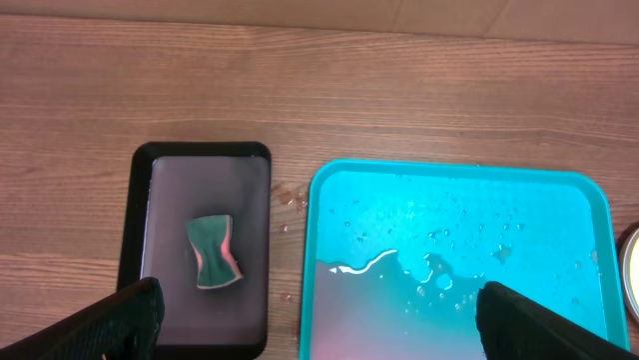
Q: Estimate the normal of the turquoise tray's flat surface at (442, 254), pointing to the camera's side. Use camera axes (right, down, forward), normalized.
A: x=0.00, y=-0.22, z=-0.98
